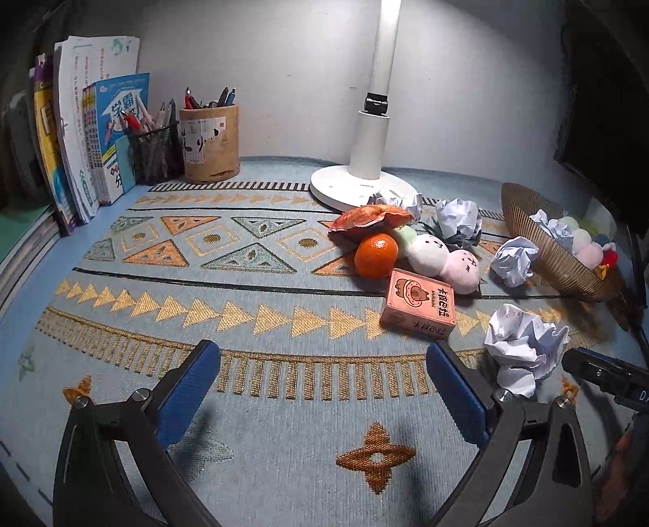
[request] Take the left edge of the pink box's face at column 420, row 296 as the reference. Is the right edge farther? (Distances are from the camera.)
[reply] Yep
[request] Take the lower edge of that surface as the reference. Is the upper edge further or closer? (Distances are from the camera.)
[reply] Further
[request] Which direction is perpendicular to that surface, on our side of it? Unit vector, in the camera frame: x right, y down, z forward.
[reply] [0.10, -0.75, -0.65]
